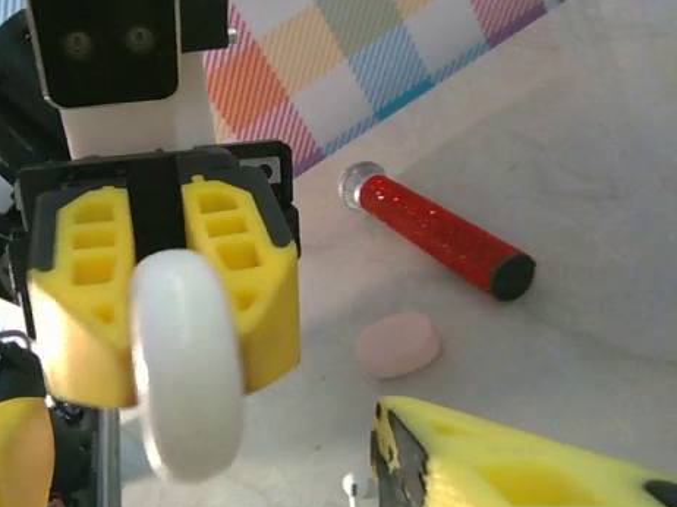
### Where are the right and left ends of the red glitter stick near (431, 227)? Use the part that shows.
(527, 290) and (344, 172)

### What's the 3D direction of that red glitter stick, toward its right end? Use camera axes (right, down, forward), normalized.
x=0.46, y=0.43, z=-0.78

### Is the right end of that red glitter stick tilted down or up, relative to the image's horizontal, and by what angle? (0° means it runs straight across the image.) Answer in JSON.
{"direction": "down", "degrees": 33}

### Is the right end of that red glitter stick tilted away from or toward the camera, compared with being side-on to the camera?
toward

